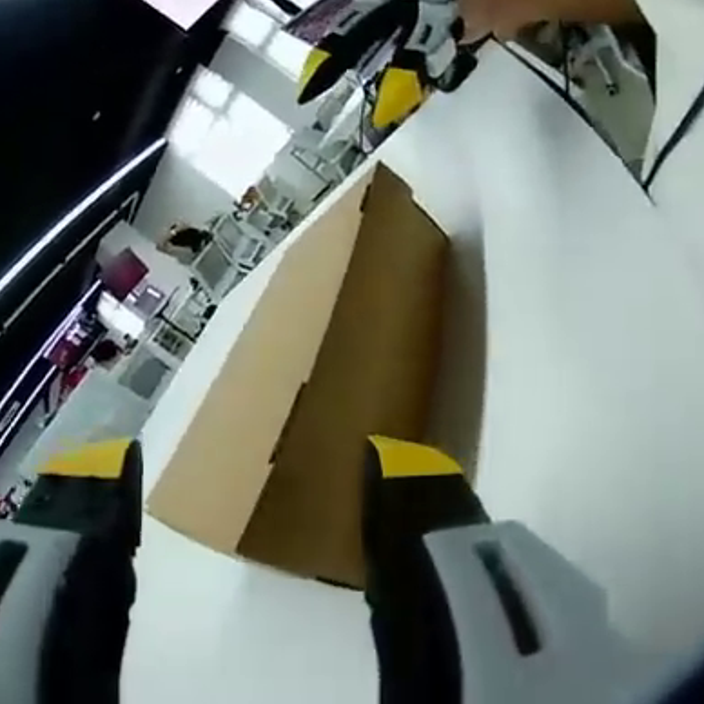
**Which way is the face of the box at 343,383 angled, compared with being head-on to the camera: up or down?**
Up.

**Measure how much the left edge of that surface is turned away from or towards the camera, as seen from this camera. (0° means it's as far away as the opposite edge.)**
45° towards the camera.

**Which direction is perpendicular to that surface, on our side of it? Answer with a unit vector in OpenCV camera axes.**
(0.70, -0.29, -0.65)

